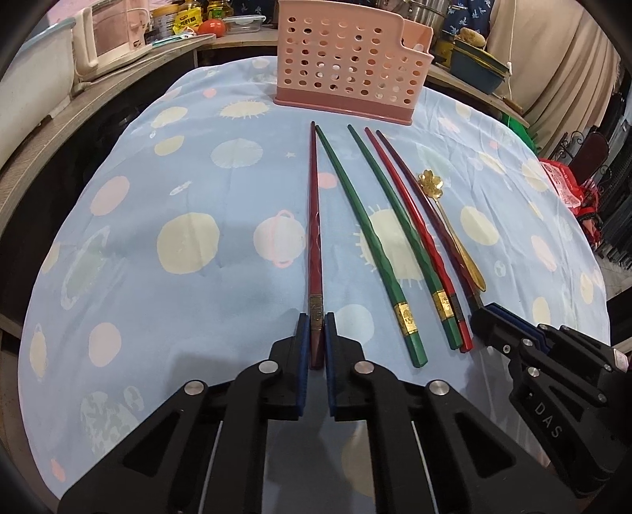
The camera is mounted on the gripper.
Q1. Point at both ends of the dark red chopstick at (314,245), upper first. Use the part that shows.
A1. (312,121) and (317,369)

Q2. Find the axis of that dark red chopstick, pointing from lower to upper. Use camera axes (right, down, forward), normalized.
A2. (-0.02, -0.85, 0.53)

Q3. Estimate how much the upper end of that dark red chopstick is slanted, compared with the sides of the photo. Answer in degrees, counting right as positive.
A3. -1

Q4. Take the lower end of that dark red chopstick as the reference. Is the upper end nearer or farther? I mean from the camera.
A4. Farther

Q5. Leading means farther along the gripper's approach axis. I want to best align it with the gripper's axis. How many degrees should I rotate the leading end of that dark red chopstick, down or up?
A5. Turn it 42 degrees down

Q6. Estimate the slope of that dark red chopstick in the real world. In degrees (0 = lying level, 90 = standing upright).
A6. 1 degree

